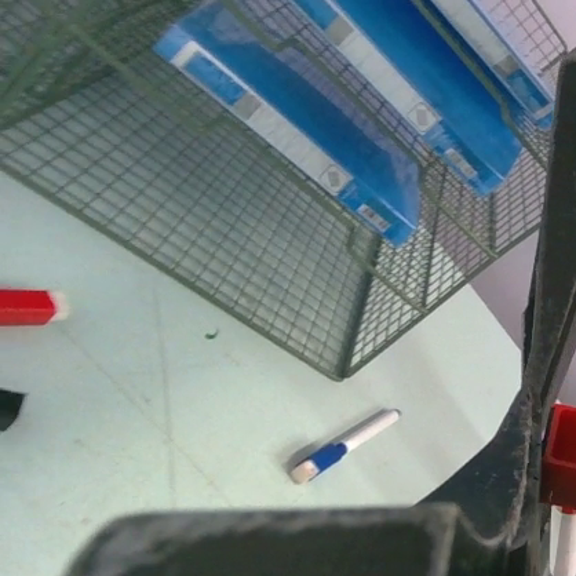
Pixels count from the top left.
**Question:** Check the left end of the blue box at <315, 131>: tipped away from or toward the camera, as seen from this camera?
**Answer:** toward

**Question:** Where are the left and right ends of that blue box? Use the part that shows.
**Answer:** <181, 16> and <421, 222>

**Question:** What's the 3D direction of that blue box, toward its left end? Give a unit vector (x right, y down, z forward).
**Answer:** x=-0.79, y=-0.55, z=-0.28

